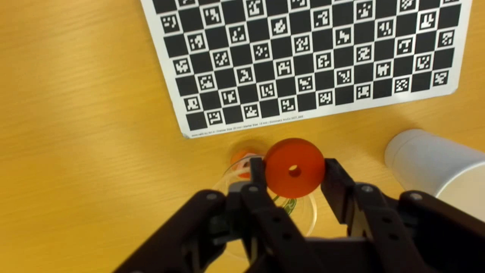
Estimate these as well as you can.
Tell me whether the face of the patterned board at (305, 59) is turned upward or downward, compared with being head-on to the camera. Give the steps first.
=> Normal (right, down, forward): x=0.03, y=0.44, z=-0.90
Result: down
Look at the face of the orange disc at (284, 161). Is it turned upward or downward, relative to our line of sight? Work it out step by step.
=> Normal (right, down, forward): x=0.03, y=0.23, z=-0.97
Result: down
